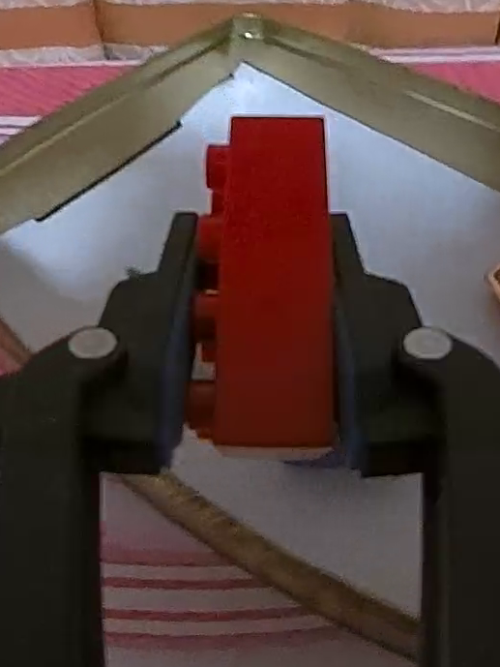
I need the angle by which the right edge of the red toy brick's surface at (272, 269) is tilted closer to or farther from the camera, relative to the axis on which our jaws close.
0 degrees

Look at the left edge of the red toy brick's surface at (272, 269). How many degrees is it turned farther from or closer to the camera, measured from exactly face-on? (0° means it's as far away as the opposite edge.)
Closer to the camera by 2 degrees

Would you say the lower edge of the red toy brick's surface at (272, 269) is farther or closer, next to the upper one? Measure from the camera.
Closer

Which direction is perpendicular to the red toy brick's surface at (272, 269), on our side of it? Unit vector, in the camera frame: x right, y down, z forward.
x=0.00, y=-0.25, z=-0.97

